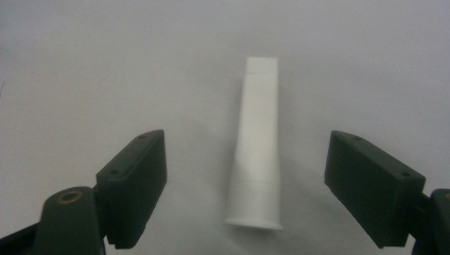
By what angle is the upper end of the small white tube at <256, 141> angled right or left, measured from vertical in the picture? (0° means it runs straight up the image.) 3° right.
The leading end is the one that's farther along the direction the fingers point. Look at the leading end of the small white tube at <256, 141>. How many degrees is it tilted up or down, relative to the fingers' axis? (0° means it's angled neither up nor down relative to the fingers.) 47° up.
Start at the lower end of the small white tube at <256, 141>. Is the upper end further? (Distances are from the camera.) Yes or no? Yes.
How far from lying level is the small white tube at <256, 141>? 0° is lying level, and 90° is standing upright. 3°.
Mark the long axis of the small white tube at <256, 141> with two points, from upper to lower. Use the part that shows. <260, 57> and <252, 227>
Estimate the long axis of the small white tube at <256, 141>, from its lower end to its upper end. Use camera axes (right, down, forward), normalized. (0.10, -0.90, 0.42)
